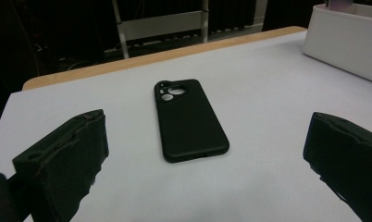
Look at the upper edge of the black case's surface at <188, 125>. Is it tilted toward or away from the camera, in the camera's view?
away
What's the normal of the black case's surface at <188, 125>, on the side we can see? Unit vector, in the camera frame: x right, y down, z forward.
x=-0.02, y=-0.78, z=-0.63
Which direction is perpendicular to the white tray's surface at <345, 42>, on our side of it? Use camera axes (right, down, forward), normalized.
x=-0.88, y=0.35, z=-0.32
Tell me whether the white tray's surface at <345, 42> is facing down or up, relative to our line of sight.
down
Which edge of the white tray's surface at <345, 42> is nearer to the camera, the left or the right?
right
